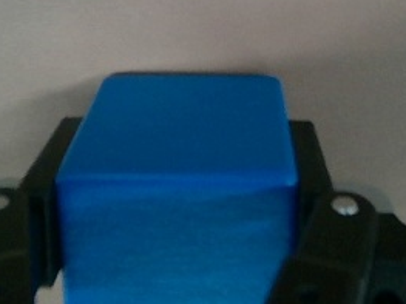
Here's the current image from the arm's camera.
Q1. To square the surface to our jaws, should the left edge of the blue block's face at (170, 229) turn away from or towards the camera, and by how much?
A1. 0 degrees

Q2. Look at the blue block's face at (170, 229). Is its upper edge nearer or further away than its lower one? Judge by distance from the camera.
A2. nearer

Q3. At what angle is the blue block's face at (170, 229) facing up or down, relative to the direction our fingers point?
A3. 5 degrees down

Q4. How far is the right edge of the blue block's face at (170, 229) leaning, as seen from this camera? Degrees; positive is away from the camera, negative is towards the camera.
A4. -6

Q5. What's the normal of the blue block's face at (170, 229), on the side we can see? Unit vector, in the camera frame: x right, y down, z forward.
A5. x=-0.03, y=0.52, z=-0.85

